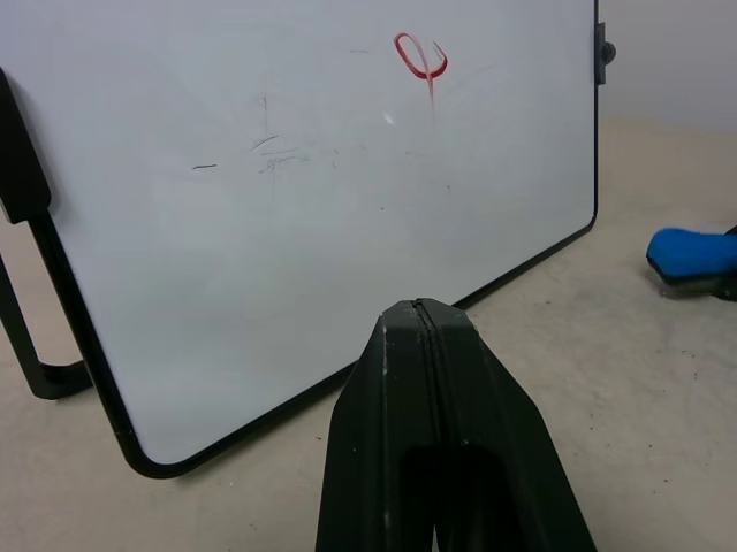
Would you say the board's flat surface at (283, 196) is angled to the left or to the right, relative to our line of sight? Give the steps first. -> Normal (right, down, forward): [0.62, 0.16, -0.77]
Result: right
